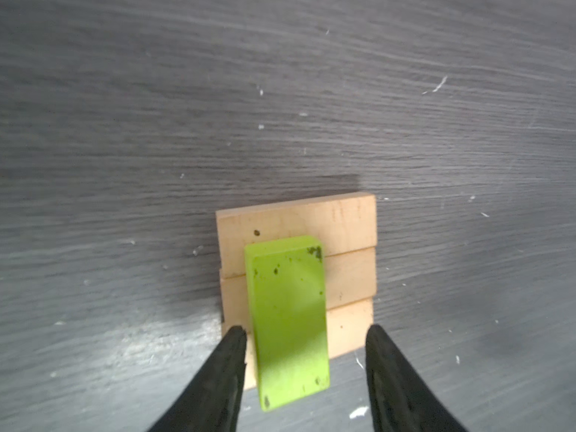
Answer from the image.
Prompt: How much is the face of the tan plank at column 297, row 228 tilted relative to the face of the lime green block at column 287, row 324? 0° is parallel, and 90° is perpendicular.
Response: 1 degree

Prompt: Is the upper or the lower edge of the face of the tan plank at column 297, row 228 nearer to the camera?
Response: the upper edge

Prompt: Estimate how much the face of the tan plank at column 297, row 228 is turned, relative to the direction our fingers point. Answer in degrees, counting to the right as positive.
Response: 20

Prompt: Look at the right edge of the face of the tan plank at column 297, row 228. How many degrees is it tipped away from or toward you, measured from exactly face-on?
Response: away from me by 19 degrees

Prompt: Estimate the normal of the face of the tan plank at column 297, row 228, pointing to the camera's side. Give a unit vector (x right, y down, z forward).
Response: [0.28, 0.17, -0.94]

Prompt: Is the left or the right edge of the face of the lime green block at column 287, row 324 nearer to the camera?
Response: the left edge

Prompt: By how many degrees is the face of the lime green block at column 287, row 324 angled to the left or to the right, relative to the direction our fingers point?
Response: to the right by 20 degrees

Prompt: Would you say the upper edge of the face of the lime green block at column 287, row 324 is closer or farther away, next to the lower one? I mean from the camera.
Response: closer

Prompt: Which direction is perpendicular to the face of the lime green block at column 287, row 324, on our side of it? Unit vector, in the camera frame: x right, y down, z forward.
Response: [0.27, 0.16, -0.95]

